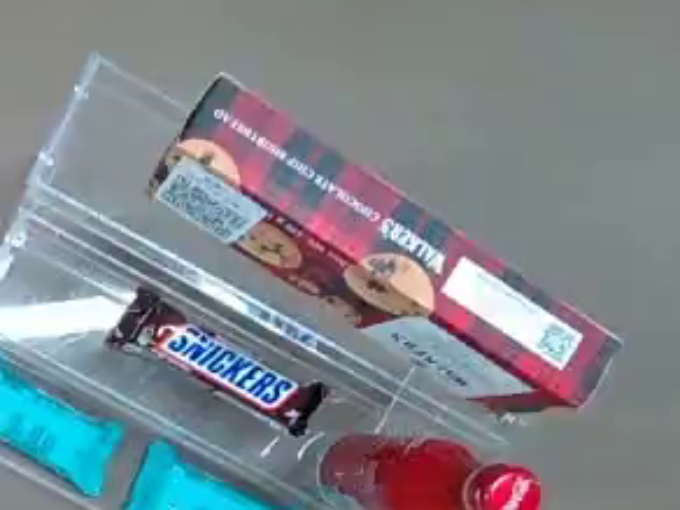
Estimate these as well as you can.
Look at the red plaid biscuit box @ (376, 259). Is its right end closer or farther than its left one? Farther.
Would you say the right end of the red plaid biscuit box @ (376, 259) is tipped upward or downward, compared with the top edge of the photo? Downward.
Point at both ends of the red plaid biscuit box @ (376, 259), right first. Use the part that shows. (588, 398) and (180, 131)
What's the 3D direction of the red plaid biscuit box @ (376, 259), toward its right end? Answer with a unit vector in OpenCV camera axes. (0.80, 0.56, 0.21)
